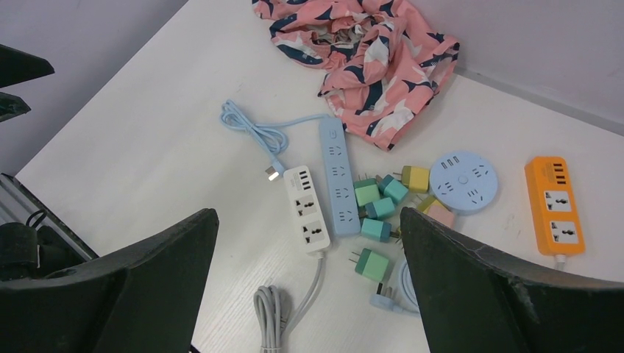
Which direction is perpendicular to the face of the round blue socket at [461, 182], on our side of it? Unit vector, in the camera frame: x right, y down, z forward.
(-0.16, -0.39, -0.91)
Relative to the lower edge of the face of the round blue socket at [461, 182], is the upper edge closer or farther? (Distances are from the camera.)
Farther
